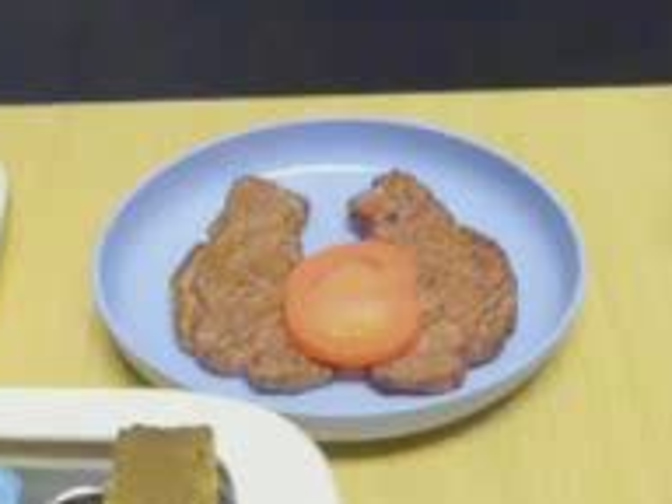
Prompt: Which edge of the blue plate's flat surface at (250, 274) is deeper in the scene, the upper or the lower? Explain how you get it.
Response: Normal (right, down, forward): [-0.01, -0.75, -0.66]
Result: upper

